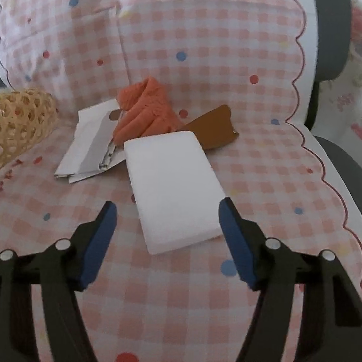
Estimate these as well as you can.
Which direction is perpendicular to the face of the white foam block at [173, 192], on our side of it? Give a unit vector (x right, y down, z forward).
[0.09, -0.51, -0.85]

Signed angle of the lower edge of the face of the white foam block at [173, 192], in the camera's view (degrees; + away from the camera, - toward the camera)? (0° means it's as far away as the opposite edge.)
-28

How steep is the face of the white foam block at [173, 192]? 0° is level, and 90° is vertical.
10 degrees

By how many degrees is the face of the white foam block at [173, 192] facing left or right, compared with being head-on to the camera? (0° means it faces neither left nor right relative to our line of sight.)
4 degrees right

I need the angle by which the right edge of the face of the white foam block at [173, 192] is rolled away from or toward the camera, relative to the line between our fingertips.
1 degree away

